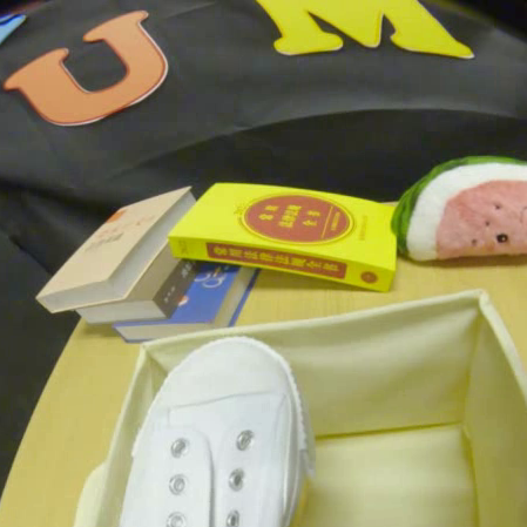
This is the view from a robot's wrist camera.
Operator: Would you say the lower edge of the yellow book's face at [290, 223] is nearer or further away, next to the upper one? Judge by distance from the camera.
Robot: nearer
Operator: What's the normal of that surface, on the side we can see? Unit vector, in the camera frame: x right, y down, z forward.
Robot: x=-0.01, y=-0.74, z=-0.67
